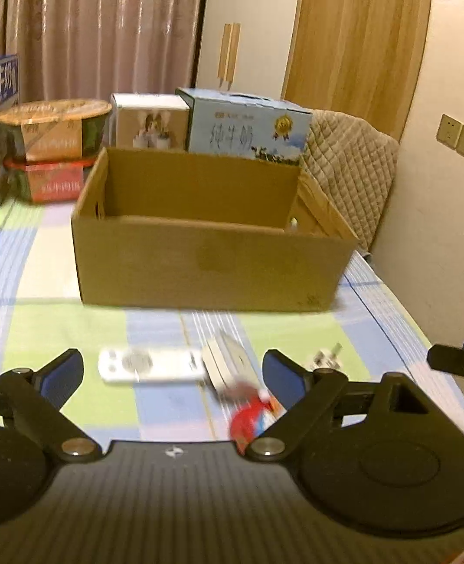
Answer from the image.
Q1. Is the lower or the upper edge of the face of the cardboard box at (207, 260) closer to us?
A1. Upper

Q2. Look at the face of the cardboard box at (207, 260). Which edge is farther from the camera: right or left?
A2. Right

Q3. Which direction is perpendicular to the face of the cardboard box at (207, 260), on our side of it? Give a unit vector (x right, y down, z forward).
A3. x=0.17, y=0.69, z=-0.70

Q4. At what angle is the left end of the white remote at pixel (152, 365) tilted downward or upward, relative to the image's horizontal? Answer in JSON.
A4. {"direction": "down", "degrees": 1}

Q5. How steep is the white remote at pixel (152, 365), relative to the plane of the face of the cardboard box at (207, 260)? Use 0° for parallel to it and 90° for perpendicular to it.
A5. 3 degrees

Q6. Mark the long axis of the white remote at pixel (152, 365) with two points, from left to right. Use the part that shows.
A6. (98, 365) and (206, 364)

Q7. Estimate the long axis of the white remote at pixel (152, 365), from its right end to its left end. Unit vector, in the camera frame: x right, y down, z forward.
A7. x=-0.95, y=-0.01, z=-0.31

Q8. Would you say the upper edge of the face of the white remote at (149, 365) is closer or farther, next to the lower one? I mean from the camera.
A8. Farther

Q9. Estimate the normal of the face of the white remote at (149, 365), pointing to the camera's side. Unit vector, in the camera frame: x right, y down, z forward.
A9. x=0.21, y=-0.73, z=-0.65

